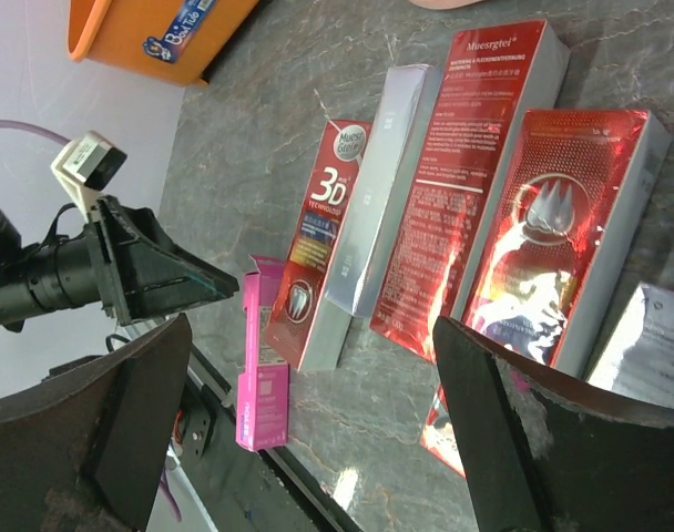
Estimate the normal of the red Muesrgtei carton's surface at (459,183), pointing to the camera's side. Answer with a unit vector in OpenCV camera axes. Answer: (-0.71, -0.11, -0.69)
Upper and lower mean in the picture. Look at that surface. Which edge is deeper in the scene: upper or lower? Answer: the upper edge
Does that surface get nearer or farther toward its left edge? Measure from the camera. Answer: farther
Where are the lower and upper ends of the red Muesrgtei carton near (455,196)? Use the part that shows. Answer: (399,347) and (521,16)
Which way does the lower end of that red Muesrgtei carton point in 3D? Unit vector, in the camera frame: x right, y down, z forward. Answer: (-0.32, 0.94, 0.15)
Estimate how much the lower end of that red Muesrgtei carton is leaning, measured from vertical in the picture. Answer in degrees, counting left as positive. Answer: 20
